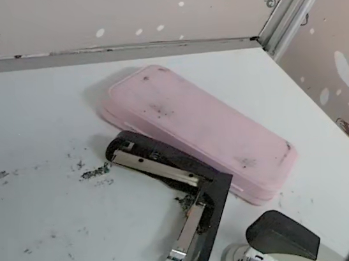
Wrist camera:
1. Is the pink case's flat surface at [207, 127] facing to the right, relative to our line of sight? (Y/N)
Y
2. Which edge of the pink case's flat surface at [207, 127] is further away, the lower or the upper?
Upper.
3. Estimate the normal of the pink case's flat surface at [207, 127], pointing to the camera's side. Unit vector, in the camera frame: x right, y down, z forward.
x=0.35, y=-0.70, z=-0.63
